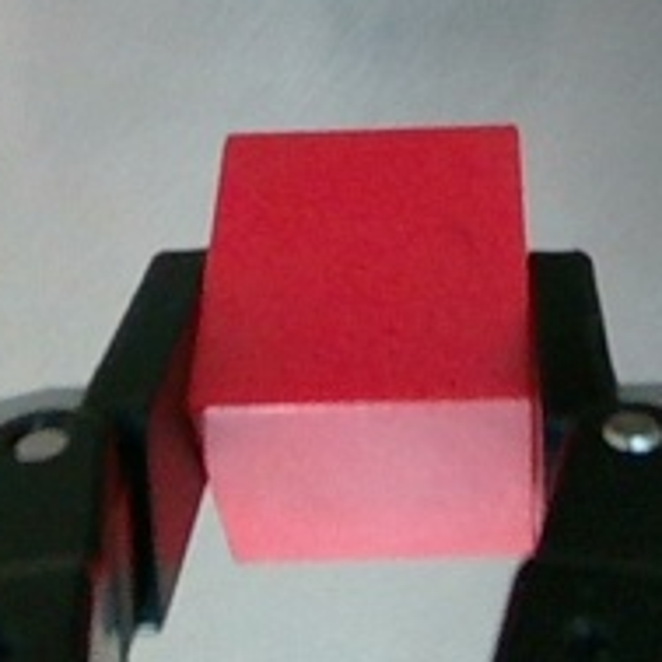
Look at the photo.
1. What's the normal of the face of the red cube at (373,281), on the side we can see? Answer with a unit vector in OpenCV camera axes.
(-0.11, -0.56, -0.82)
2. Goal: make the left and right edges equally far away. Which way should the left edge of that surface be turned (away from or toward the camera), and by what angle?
Turn it 7 deg toward the camera
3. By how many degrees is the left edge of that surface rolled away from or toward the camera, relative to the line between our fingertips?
2 deg away from the camera
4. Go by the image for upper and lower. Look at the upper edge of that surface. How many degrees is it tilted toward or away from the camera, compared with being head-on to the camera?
36 deg away from the camera
